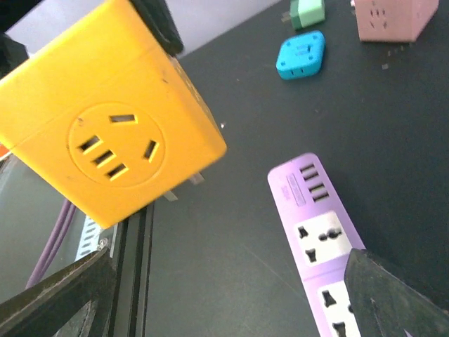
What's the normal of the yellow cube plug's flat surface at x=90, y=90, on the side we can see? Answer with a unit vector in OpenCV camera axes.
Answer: x=0.18, y=0.47, z=-0.87
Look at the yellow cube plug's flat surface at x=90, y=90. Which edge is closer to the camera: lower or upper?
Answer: upper
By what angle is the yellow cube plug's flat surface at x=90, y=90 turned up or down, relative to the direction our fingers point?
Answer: down by 3°
